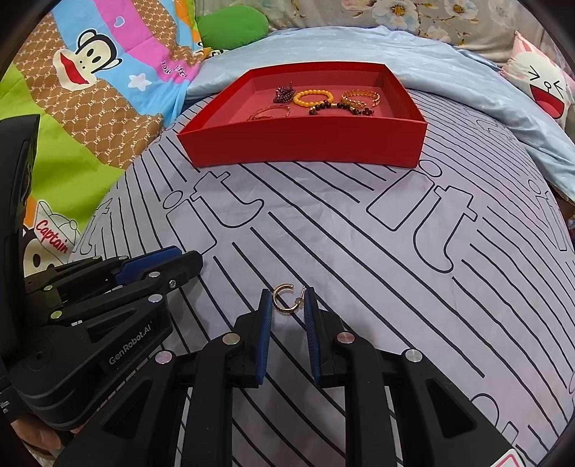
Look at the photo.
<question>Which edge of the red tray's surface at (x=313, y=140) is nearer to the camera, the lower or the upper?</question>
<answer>the upper edge</answer>
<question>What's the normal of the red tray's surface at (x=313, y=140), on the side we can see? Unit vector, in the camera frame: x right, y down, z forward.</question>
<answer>[-0.19, 0.85, -0.49]</answer>
